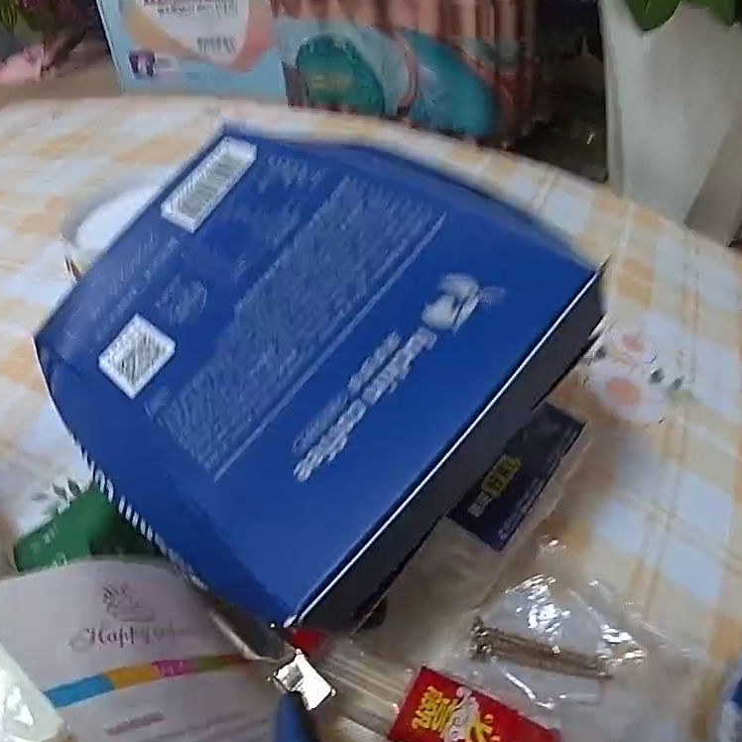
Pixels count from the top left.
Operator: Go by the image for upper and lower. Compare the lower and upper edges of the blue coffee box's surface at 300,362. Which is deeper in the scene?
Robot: Upper.
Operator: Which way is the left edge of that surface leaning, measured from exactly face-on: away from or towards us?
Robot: Away.
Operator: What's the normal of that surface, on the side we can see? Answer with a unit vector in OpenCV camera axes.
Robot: x=-0.35, y=-0.48, z=-0.80
